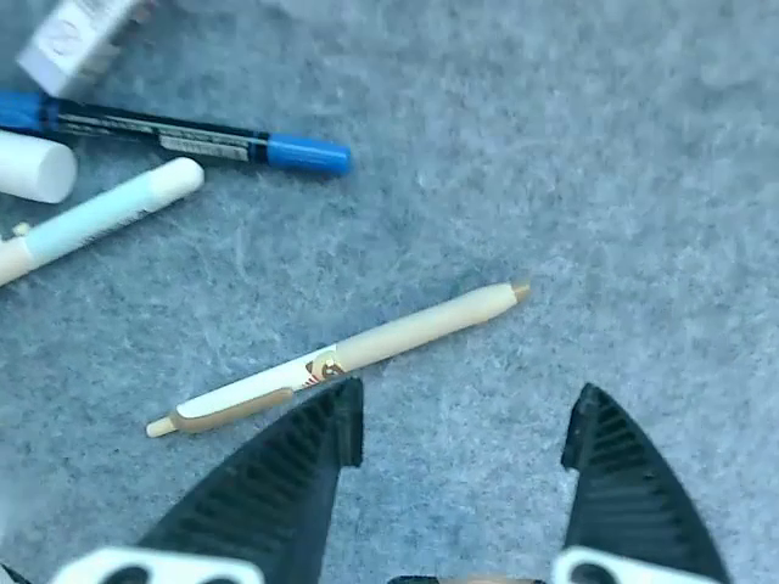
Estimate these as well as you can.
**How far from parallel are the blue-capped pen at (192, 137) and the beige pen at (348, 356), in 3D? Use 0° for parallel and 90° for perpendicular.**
33°.

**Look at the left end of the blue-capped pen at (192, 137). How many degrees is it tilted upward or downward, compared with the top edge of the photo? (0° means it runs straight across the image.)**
9° up.

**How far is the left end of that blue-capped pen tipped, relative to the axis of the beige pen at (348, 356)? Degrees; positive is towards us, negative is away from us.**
-3

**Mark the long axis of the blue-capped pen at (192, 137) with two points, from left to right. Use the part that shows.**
(0, 106) and (349, 163)

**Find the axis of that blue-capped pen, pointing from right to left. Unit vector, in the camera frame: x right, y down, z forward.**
[-0.99, -0.17, 0.04]

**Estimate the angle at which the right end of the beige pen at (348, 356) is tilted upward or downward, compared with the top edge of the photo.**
22° up.

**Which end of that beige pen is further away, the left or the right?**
Left.

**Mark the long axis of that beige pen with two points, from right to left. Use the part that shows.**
(528, 285) and (147, 436)

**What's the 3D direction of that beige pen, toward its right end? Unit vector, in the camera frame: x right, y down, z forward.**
[0.91, -0.37, -0.17]

